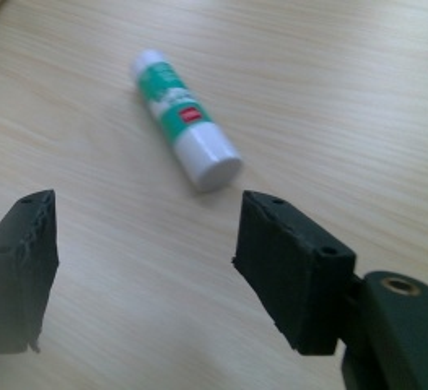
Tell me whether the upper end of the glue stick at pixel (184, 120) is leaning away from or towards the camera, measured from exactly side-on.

Away from the camera.

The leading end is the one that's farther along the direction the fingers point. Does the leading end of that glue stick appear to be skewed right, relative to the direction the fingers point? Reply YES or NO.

NO

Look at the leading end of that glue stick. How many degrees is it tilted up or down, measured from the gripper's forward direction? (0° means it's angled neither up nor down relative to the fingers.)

Up by 36°.

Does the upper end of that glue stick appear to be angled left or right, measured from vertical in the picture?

Left.

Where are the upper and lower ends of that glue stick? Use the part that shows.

(140, 53) and (225, 184)

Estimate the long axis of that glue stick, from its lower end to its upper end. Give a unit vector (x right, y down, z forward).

[-0.45, -0.76, 0.46]

